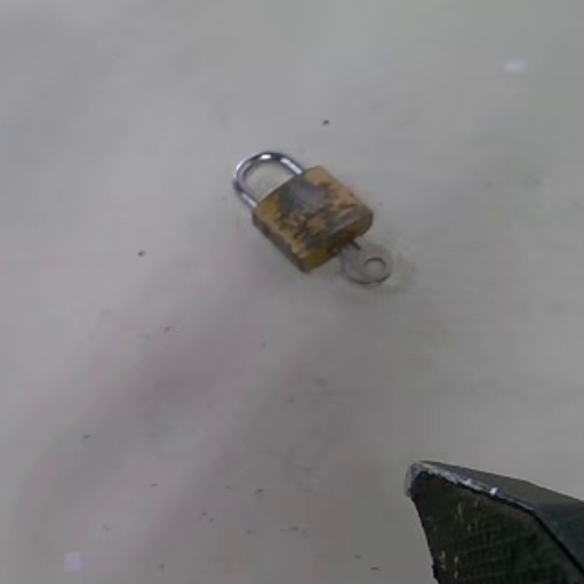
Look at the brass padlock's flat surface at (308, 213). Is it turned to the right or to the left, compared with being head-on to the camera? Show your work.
Normal (right, down, forward): x=-0.15, y=-0.50, z=-0.85
Result: to the left

